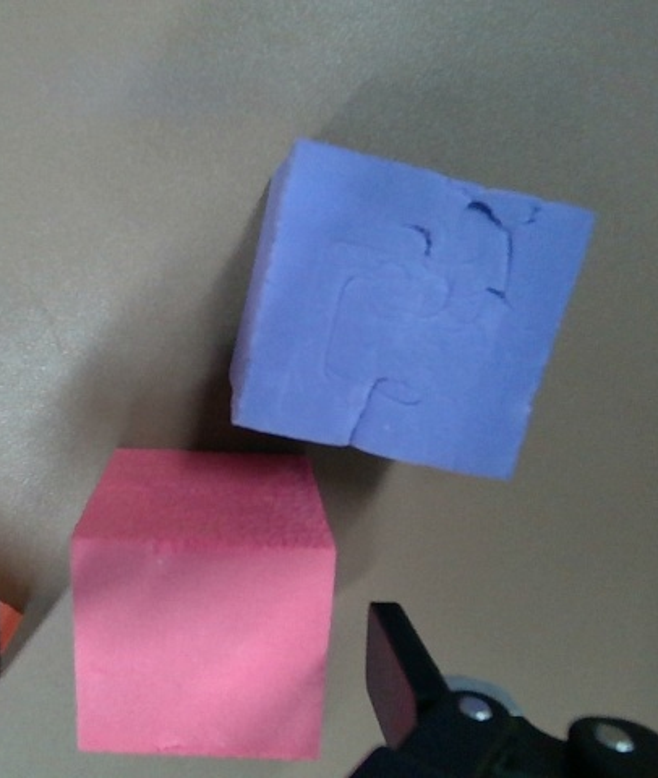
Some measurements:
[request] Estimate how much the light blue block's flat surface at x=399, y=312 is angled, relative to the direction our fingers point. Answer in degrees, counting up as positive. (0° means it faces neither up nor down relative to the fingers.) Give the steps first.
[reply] Normal (right, down, forward): x=0.13, y=0.22, z=-0.97
Fingers: x=-0.16, y=-0.08, z=0.98
Result: -9
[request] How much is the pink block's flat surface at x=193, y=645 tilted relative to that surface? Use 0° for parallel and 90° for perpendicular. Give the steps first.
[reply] Normal (right, down, forward): x=0.15, y=0.22, z=-0.96
Other normal: x=0.13, y=0.22, z=-0.97
Result: 1 degree
